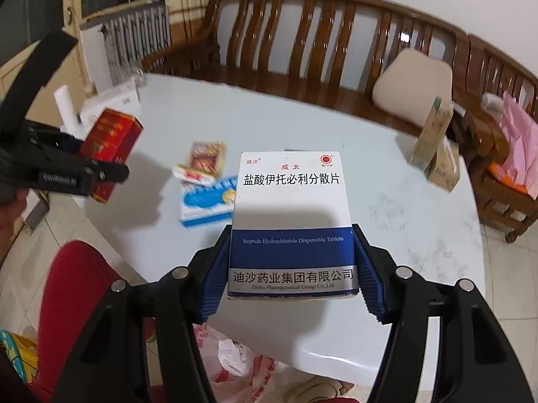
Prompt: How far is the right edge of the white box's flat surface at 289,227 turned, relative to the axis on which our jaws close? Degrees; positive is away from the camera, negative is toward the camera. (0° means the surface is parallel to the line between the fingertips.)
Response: -1

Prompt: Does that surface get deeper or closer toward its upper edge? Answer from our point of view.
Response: Deeper

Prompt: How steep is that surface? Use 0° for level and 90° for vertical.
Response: 12 degrees

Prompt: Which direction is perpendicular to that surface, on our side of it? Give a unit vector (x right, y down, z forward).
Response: (-0.11, -0.46, -0.88)

